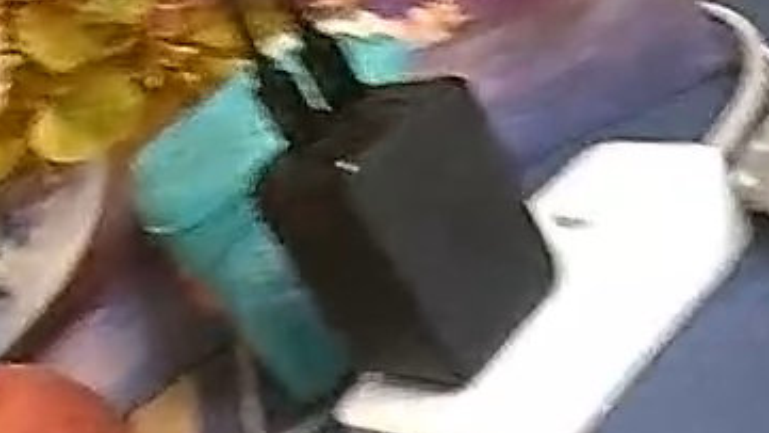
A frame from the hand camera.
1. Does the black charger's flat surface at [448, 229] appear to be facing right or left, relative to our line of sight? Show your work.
Normal (right, down, forward): [0.60, 0.02, -0.80]
Result: right
